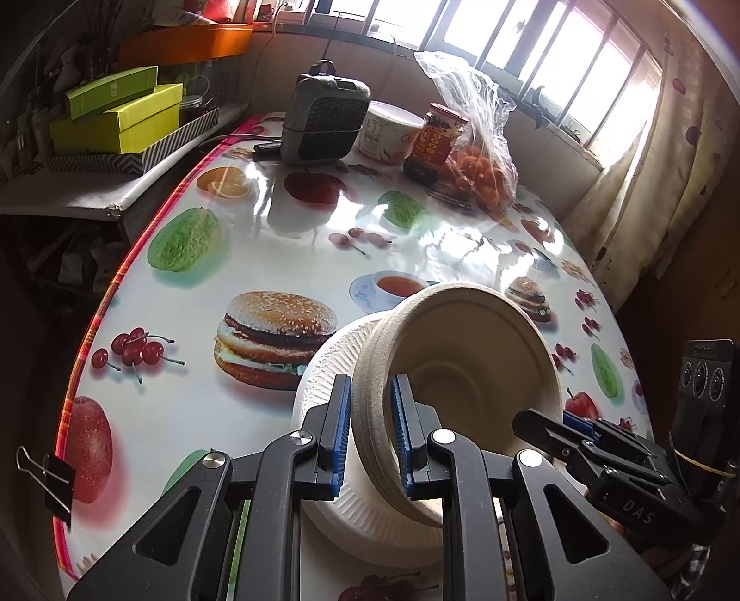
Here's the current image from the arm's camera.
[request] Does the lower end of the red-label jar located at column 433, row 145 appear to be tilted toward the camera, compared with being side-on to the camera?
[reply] no
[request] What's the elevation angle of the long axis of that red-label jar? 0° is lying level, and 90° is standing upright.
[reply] 90 degrees
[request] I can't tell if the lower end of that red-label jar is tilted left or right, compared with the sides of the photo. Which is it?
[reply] left
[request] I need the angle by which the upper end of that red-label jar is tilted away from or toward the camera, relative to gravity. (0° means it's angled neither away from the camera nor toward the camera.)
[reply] 0 degrees
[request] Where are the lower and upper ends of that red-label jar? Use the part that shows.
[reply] column 415, row 182 and column 451, row 109
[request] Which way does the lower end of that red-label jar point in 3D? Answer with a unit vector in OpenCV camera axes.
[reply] (-0.30, 0.59, 0.75)
